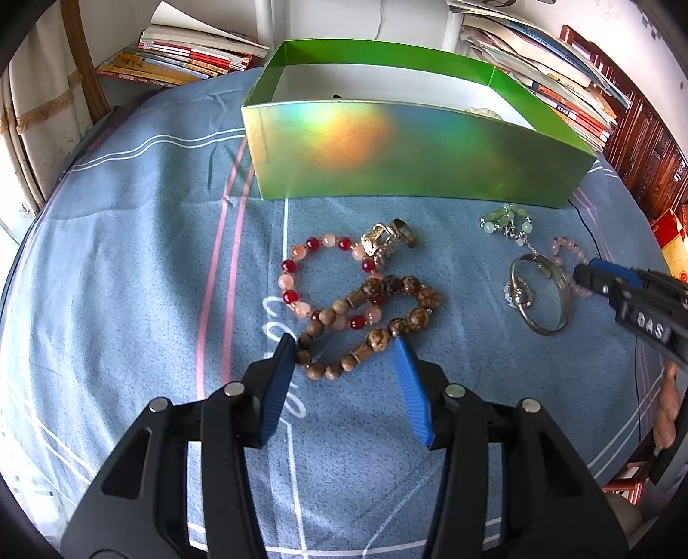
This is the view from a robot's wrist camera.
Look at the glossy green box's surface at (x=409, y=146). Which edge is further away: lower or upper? the lower edge
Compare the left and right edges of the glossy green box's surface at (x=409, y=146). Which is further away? the right edge
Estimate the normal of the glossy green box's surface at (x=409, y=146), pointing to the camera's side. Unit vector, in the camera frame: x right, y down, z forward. x=0.08, y=0.90, z=-0.44
